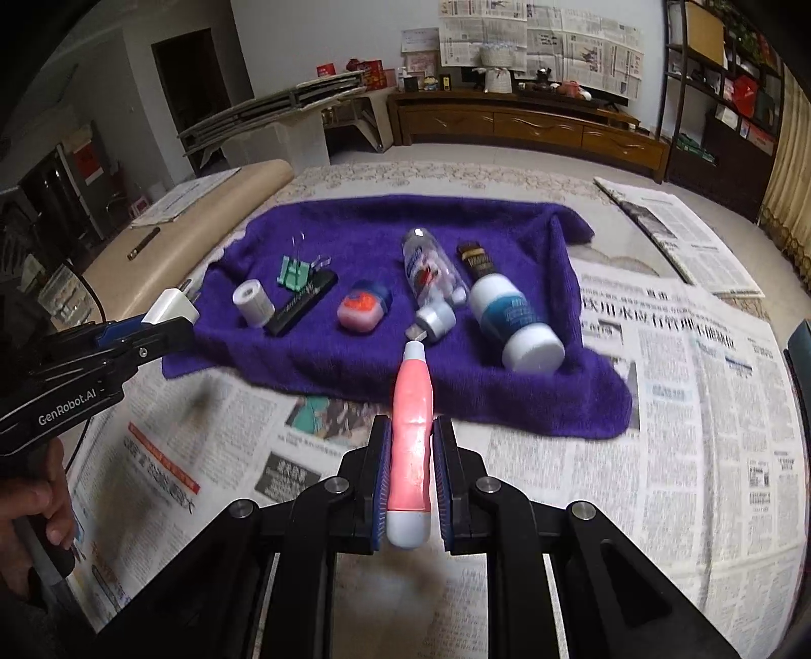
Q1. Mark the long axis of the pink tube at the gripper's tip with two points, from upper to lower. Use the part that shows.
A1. <415, 340> and <406, 548>

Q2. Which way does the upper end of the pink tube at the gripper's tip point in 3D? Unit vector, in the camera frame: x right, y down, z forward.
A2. x=0.05, y=-0.72, z=0.69

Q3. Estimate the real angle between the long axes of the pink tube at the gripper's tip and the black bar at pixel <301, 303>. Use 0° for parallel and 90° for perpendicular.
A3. 32 deg

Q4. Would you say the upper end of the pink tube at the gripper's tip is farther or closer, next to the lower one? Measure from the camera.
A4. Farther

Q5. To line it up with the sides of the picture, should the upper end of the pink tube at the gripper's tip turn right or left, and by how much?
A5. Turn it 3 deg left

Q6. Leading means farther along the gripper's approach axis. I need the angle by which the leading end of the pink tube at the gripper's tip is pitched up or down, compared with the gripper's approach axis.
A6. 34 deg up

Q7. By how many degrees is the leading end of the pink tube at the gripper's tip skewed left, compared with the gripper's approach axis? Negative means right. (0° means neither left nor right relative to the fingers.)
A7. -3

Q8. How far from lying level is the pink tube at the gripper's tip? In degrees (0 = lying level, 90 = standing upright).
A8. 4 deg

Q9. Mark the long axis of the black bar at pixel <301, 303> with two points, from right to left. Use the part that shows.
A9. <334, 271> and <269, 336>

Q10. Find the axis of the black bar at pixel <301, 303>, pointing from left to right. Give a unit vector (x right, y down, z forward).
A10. x=0.56, y=-0.69, z=0.47

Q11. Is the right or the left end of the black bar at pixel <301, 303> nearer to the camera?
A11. The left end

